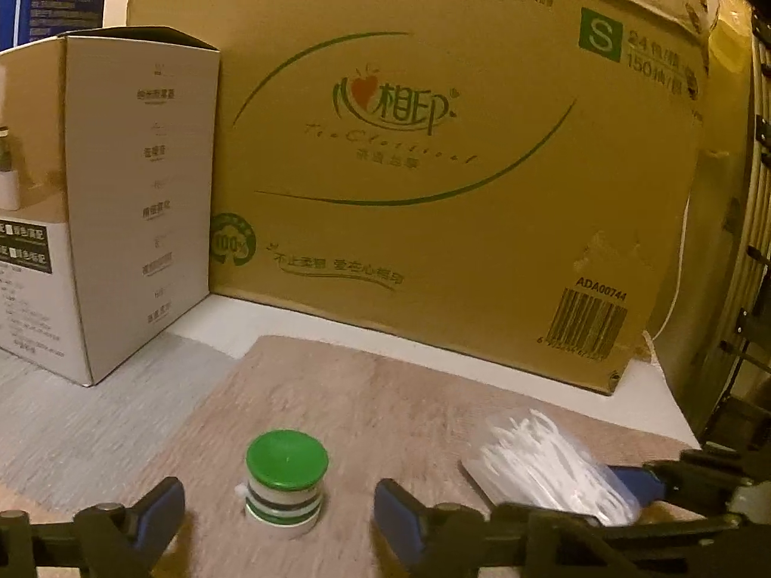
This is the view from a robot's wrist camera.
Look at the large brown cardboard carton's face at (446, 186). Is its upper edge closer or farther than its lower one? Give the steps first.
Normal (right, down, forward): x=-0.12, y=0.38, z=-0.92
Result: Closer
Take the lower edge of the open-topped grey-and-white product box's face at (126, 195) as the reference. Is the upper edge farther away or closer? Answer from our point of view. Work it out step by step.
Normal (right, down, forward): x=0.96, y=0.25, z=-0.11
Result: Closer
